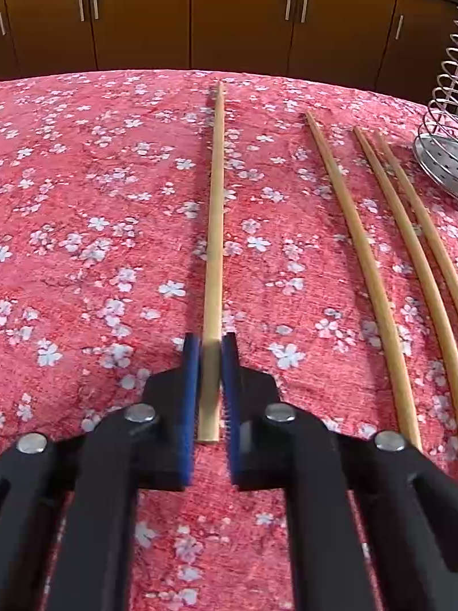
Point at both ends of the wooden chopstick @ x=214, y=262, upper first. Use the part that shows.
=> x=220, y=81 and x=207, y=442
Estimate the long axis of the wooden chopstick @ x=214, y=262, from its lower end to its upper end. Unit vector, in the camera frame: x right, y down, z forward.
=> [0.01, -0.86, 0.51]
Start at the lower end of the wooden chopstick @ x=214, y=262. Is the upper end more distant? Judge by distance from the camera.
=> Yep
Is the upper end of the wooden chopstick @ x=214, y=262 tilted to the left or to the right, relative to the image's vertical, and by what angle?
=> 2° right
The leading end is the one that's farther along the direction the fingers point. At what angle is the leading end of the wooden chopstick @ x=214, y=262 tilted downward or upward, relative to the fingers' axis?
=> 36° up
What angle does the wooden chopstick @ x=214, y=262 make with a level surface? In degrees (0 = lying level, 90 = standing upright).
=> 0°
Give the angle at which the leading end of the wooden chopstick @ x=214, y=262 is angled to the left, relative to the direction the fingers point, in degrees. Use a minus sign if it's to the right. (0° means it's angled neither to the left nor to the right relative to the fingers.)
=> -3
